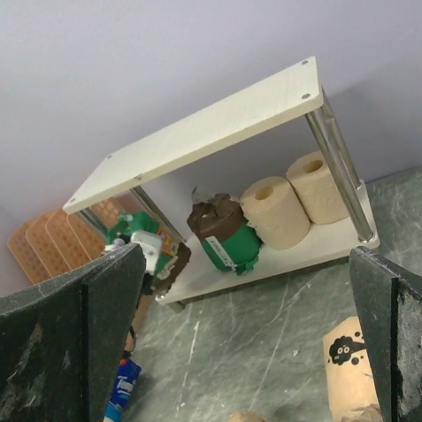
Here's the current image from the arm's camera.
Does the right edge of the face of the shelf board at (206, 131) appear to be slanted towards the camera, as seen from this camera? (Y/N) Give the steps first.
Normal (right, down, forward): [-0.52, -0.72, -0.46]
Result: Y
